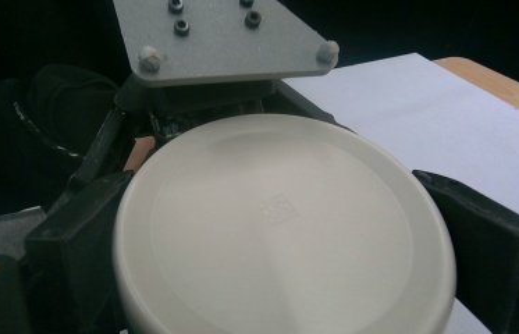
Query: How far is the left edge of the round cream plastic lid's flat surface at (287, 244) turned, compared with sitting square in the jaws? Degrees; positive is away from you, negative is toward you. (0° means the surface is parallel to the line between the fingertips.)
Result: -1
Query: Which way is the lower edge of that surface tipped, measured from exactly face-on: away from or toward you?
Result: toward
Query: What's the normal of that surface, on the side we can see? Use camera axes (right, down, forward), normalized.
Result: x=0.07, y=-0.67, z=-0.74
